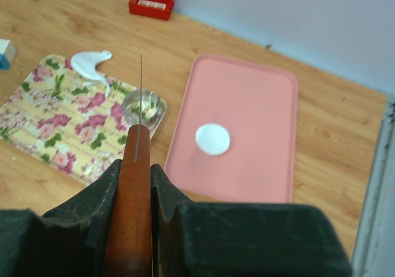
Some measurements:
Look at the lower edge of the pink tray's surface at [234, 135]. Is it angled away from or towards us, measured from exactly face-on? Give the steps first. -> Normal (right, down, forward): [0.17, -0.41, -0.90]
Result: Towards us
